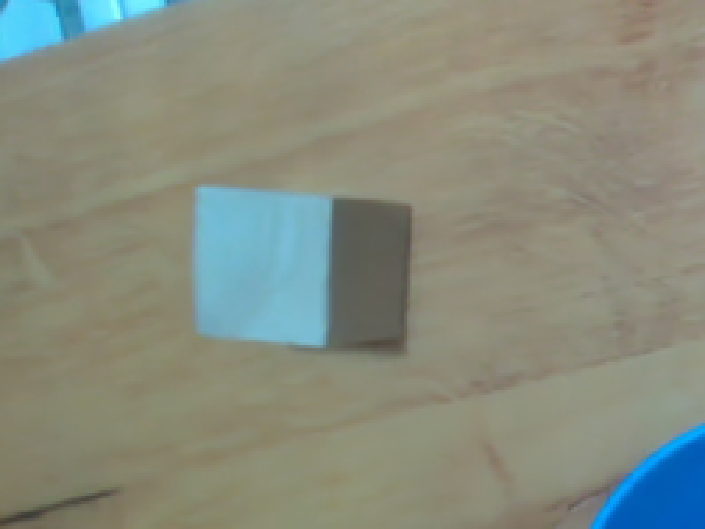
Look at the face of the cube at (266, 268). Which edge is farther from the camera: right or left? left
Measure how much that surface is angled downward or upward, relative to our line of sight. 2 degrees down
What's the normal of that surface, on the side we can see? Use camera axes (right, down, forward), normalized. x=-0.48, y=0.02, z=-0.88
